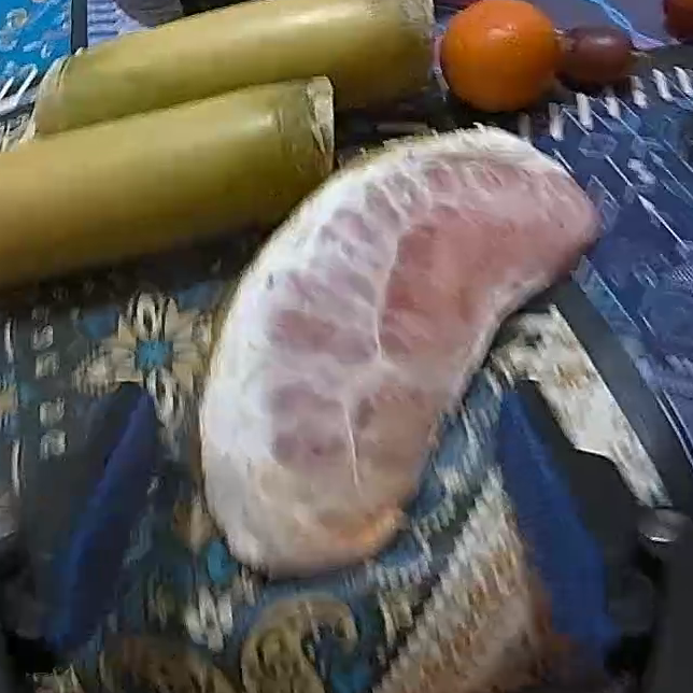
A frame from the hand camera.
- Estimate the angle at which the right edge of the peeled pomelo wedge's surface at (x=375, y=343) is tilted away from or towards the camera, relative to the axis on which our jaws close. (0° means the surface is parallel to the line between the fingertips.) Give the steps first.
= Normal (right, down, forward): x=0.23, y=-0.25, z=-0.94
Line between the fingertips: x=1.00, y=0.00, z=0.04
Result: 11 degrees away
